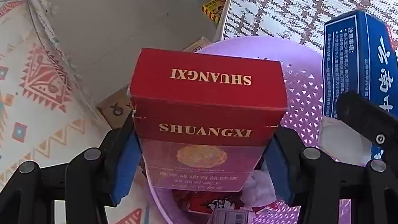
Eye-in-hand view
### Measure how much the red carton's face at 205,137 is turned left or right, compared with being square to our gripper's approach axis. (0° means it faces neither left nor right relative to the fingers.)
3 degrees left

